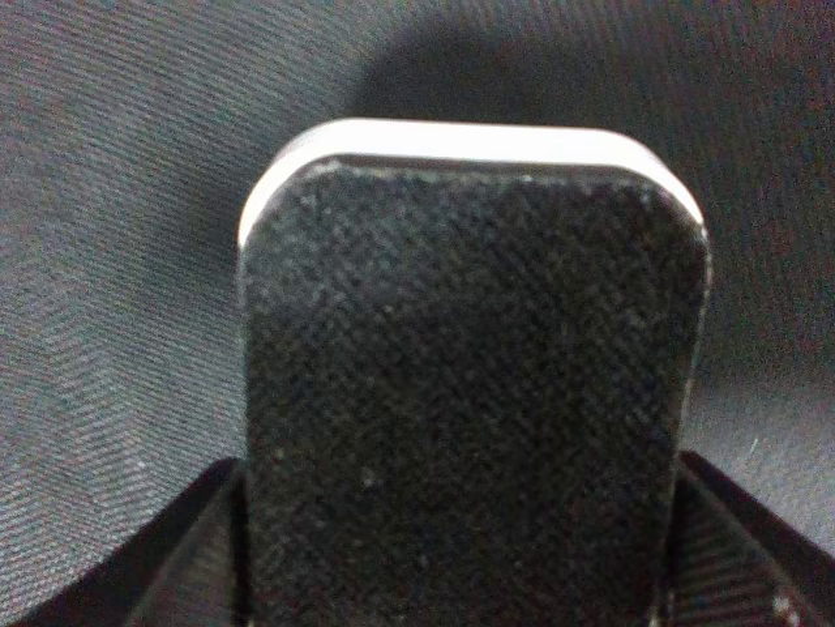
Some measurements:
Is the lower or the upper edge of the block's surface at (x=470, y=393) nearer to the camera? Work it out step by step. Normal (right, down, forward): x=-0.01, y=0.26, z=-0.96
Result: Upper
